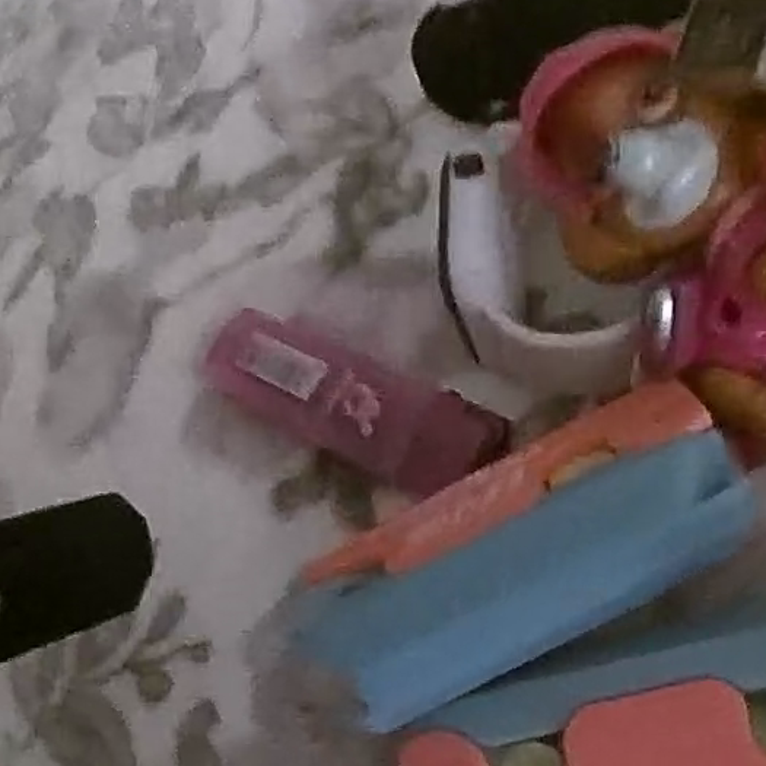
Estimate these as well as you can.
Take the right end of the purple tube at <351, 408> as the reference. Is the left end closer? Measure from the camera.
no
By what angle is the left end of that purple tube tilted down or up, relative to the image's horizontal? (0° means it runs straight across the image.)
up by 26°
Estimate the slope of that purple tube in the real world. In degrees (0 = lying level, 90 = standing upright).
1°
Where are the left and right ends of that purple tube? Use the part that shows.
<210, 338> and <493, 480>
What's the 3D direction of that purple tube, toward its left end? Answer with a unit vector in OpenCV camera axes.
[-0.69, -0.33, 0.64]
